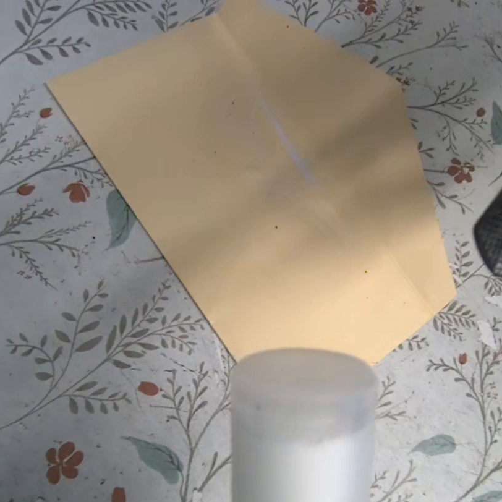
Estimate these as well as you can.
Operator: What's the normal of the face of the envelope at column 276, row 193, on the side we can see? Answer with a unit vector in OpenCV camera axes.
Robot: x=0.11, y=-0.47, z=-0.87
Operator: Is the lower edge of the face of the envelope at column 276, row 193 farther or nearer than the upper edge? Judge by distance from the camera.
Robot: nearer
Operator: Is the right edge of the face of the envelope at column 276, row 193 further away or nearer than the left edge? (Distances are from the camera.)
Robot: further away
